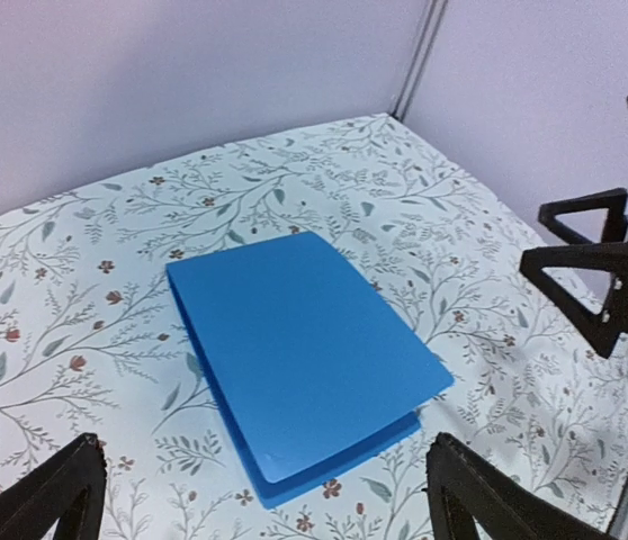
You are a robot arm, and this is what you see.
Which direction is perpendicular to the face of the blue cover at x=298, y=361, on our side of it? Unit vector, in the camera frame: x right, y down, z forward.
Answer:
(0.12, -0.73, -0.67)
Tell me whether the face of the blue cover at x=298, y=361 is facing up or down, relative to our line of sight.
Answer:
Up
